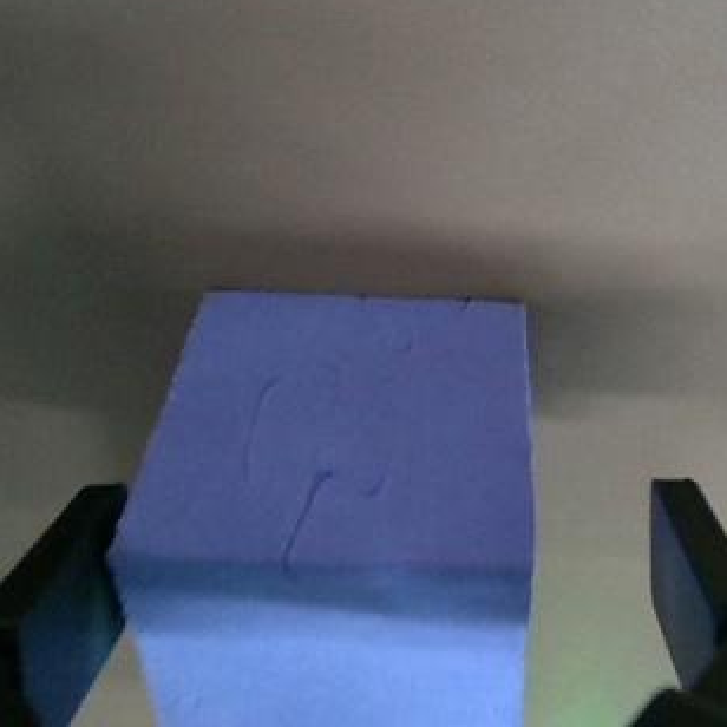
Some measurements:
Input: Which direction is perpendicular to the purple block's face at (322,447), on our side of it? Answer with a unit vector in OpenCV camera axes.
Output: [-0.04, -0.73, -0.68]
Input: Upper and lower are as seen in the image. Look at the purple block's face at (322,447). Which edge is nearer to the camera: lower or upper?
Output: the lower edge
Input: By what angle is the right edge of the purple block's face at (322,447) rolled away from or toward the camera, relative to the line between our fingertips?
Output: away from the camera by 2 degrees
